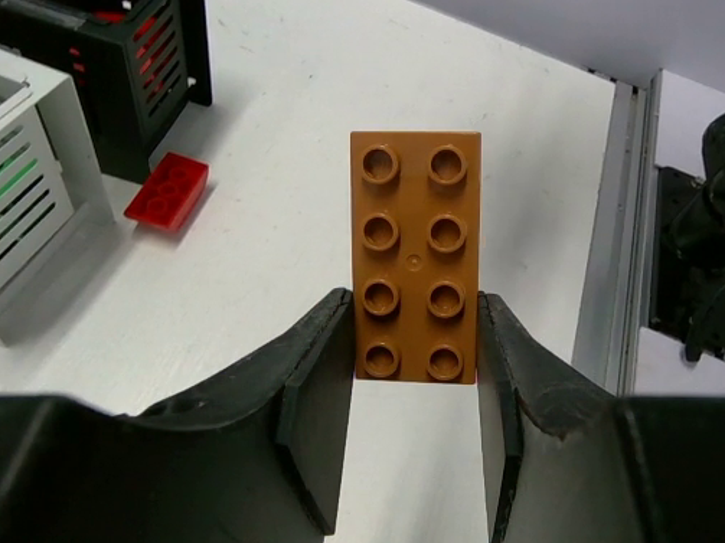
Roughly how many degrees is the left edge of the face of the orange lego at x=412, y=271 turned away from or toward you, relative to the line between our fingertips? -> away from me by 3°
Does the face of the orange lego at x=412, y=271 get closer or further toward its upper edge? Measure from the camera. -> closer
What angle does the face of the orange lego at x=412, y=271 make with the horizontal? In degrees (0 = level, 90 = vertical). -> 48°
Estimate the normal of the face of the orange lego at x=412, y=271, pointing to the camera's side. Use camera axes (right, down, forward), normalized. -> x=-0.20, y=0.20, z=-0.96
